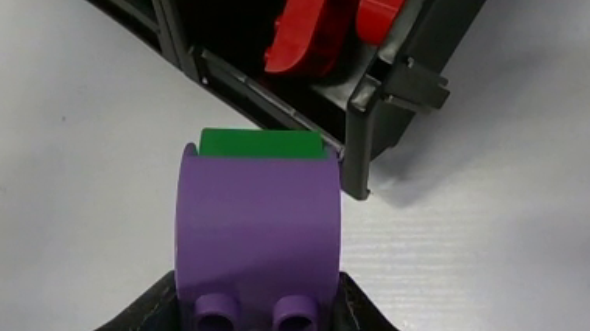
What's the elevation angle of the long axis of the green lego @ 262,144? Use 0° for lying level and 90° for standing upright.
28 deg
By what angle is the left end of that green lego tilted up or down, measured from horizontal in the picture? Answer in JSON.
{"direction": "up", "degrees": 2}
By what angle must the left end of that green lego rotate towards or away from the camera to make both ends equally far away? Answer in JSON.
{"turn": "towards", "degrees": 3}
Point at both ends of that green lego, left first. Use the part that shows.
198,142 and 326,146
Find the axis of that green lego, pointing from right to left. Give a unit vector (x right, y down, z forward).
(-1.00, -0.03, -0.01)
